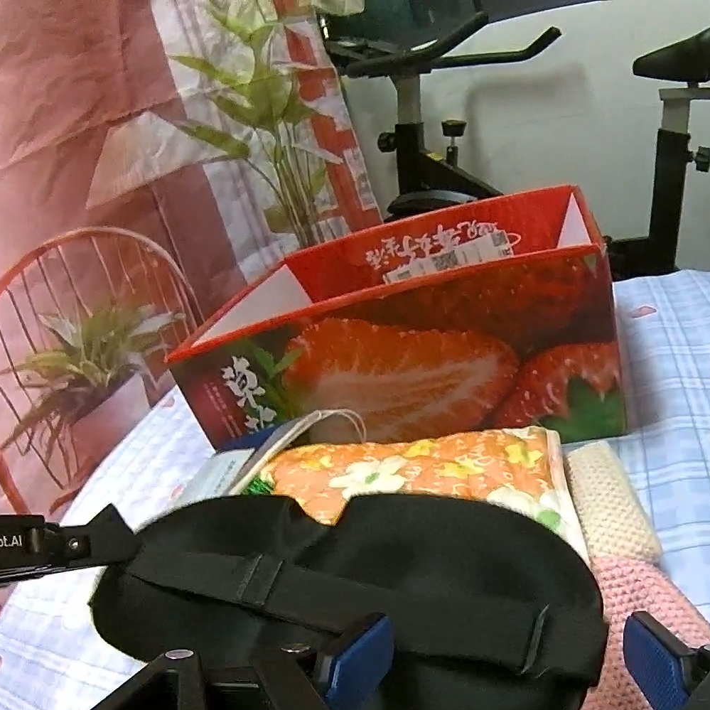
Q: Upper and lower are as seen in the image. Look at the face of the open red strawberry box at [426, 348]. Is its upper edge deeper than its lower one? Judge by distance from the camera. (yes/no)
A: no
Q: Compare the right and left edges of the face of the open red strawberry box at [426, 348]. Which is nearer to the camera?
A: right
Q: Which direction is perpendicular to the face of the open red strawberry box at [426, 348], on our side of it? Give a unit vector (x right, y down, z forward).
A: (-0.29, 0.46, -0.84)
